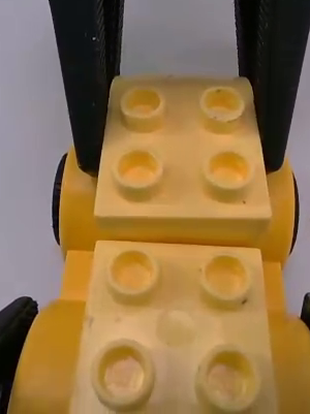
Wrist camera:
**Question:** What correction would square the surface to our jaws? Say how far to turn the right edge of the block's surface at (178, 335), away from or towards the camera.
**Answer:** turn it 2 degrees towards the camera

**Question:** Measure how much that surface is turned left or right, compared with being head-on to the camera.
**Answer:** 2 degrees right

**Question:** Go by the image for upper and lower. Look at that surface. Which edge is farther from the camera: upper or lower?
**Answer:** upper

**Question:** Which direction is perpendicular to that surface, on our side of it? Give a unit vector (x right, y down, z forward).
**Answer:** [-0.01, -0.47, -0.88]

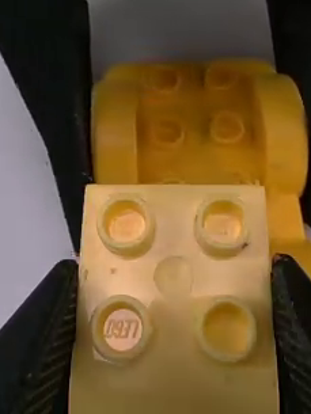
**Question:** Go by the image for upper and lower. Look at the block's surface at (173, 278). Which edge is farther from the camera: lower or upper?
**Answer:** upper

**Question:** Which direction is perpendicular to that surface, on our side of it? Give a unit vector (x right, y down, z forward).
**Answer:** [-0.10, -0.26, -0.96]

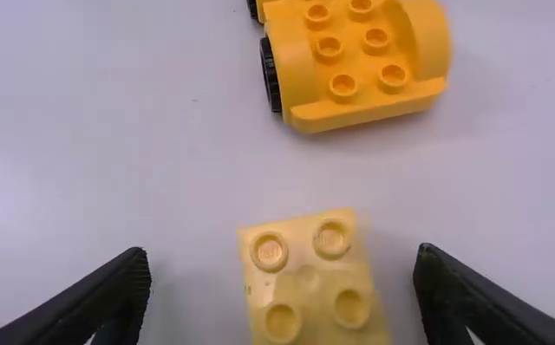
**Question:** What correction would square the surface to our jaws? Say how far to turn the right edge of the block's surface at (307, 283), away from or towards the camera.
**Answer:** turn it 3 degrees towards the camera

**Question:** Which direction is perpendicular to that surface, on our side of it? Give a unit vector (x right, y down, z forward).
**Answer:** [0.03, -0.36, -0.93]

